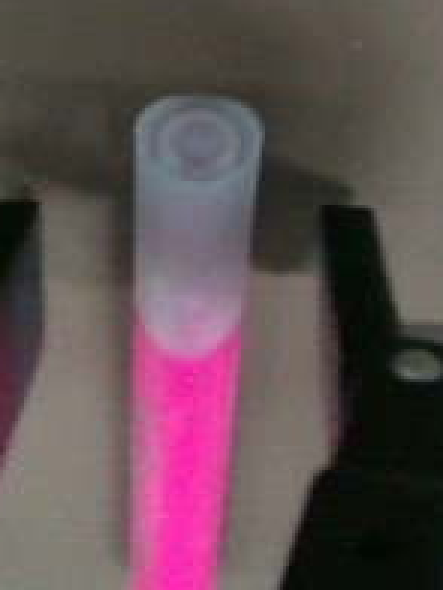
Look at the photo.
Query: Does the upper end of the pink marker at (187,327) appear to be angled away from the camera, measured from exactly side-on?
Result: No.
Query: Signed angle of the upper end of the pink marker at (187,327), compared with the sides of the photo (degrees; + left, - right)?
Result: -3
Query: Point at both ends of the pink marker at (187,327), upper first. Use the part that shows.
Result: (201,97) and (172,589)
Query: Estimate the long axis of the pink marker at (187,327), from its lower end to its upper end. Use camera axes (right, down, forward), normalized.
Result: (0.05, -0.57, -0.82)
